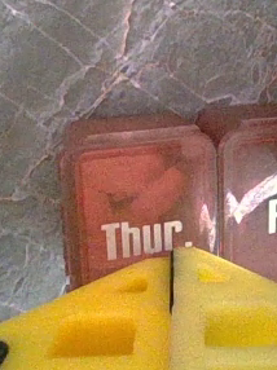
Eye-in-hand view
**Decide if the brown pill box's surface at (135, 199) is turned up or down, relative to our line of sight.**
down

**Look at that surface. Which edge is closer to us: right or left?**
left

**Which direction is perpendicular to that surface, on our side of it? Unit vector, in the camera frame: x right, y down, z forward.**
x=0.19, y=0.30, z=-0.93

